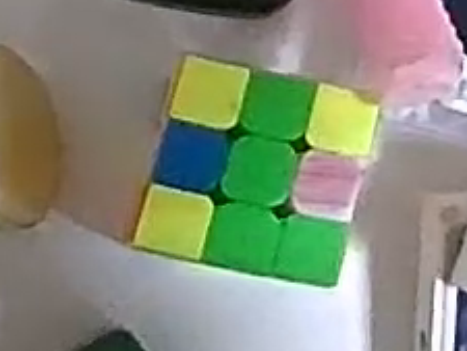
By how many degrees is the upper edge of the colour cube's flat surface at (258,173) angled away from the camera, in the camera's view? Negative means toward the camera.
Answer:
4
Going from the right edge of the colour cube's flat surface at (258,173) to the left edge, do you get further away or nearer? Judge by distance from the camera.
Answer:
Nearer
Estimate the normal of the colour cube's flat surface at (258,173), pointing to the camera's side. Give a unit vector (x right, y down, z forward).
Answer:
x=0.12, y=-0.06, z=-0.99
